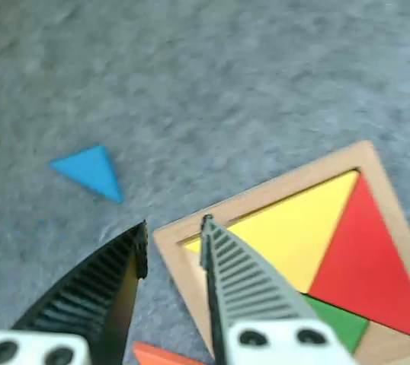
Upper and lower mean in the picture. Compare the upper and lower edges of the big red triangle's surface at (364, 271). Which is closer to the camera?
the upper edge

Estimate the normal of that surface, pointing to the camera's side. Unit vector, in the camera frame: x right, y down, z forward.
x=-0.02, y=0.12, z=-0.99

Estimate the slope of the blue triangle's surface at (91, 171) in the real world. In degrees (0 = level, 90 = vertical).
2 degrees

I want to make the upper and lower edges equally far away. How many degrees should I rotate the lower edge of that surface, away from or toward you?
turn it toward me by 4 degrees

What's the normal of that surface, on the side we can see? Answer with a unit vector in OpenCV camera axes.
x=-0.03, y=0.10, z=-0.99

